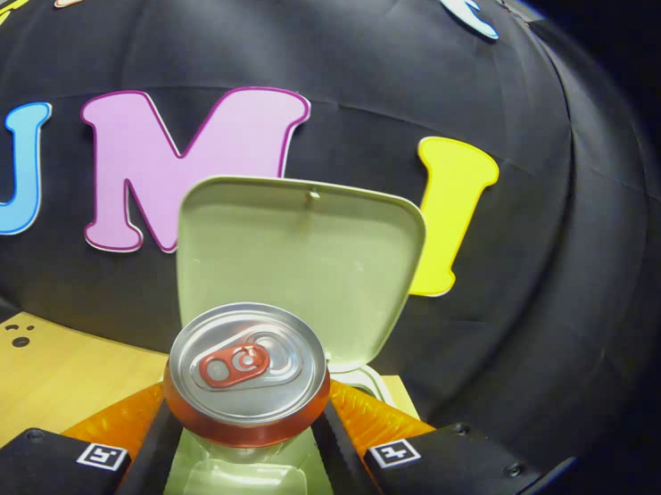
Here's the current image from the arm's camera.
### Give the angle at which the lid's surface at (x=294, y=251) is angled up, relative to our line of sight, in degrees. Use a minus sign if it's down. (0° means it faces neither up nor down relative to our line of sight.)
-21

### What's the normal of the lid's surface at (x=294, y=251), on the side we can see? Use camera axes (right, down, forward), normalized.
x=0.14, y=0.34, z=-0.93

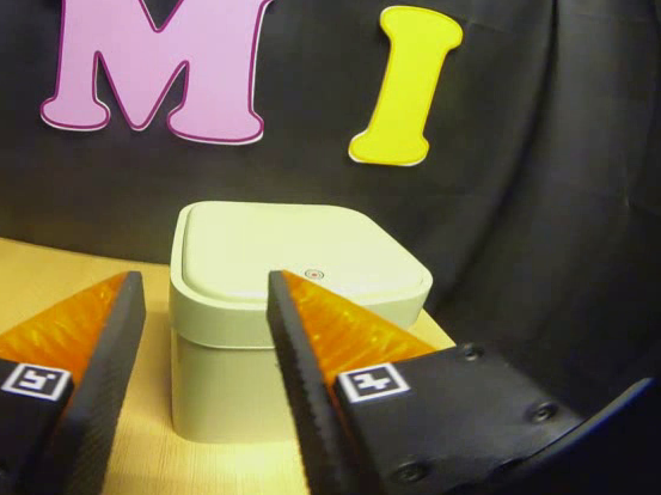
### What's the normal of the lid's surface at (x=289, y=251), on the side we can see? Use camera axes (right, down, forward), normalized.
x=0.17, y=-0.87, z=-0.46

